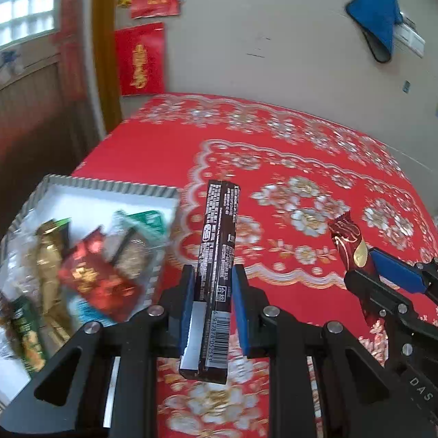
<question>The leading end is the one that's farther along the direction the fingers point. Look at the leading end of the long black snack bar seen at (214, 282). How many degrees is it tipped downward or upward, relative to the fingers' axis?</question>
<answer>40° upward</answer>
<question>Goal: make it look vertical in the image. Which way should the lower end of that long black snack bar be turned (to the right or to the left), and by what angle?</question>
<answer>turn it 6° to the right</answer>
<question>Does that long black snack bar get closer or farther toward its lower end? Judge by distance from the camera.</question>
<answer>closer</answer>
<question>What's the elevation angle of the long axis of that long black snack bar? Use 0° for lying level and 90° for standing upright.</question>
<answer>5°</answer>
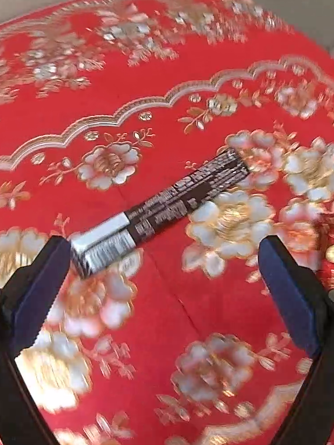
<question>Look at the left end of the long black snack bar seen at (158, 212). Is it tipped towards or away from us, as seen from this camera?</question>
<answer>towards us</answer>
